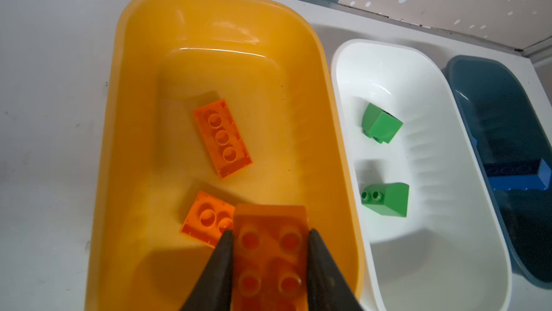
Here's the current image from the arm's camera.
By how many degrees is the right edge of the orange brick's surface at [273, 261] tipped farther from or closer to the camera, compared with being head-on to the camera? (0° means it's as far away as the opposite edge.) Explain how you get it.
Normal (right, down, forward): x=0.04, y=-0.09, z=-0.99
Result: 1° farther
